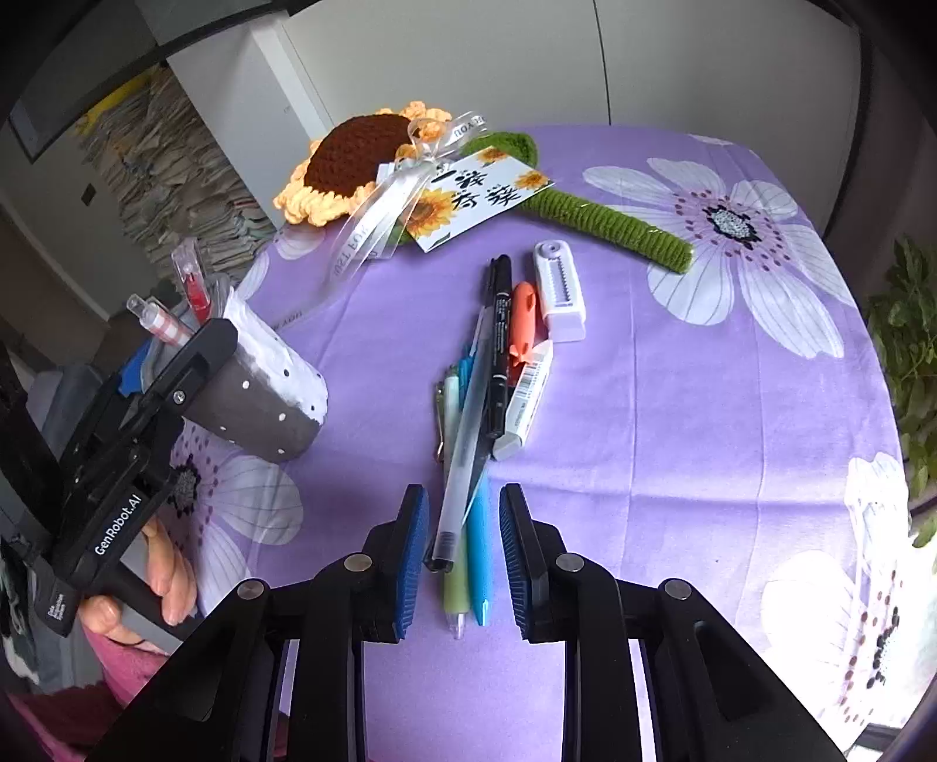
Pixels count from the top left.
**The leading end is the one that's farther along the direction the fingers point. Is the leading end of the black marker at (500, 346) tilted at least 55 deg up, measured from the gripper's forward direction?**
no

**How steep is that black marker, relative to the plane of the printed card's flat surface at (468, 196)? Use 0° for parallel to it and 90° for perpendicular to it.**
13 deg

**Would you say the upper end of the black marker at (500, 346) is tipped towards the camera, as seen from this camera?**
no

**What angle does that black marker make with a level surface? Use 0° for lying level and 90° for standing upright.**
6 deg

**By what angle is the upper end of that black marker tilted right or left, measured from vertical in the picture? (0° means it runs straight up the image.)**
2 deg right

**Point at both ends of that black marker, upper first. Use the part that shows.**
(503, 255) and (496, 438)

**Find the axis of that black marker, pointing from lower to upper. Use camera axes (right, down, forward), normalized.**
x=0.08, y=-0.80, z=0.59

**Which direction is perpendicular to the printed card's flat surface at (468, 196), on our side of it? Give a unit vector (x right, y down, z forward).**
x=-0.23, y=-0.40, z=-0.89

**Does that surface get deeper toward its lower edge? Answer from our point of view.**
no

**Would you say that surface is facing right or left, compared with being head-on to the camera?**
left

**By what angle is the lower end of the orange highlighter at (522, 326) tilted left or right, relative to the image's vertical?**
4 deg left

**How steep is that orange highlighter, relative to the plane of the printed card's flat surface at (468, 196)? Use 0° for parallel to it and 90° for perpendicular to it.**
14 deg

